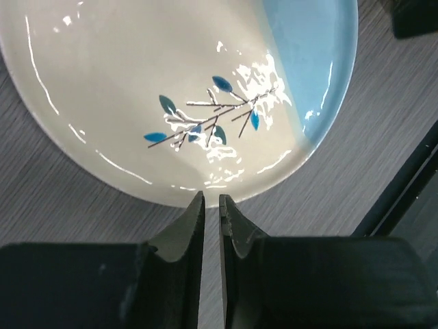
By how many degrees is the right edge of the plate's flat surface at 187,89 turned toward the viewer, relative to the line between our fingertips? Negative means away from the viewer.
-16

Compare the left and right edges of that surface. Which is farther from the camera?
right

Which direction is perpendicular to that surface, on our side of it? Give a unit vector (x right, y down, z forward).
[0.29, 0.19, -0.94]

